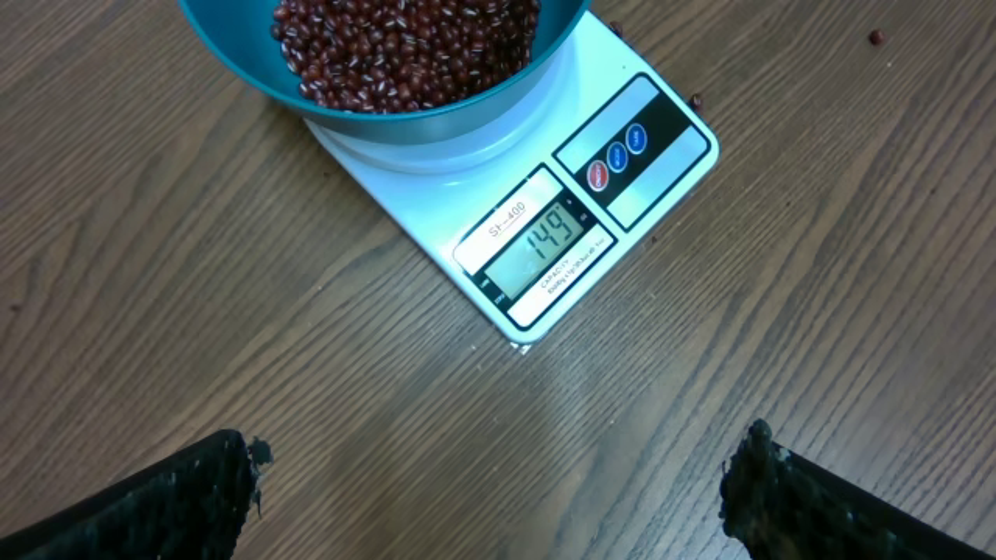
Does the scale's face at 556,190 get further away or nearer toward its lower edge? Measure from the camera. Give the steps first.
Normal (right, down, forward): [0.05, -0.09, -0.99]
Result: Nearer
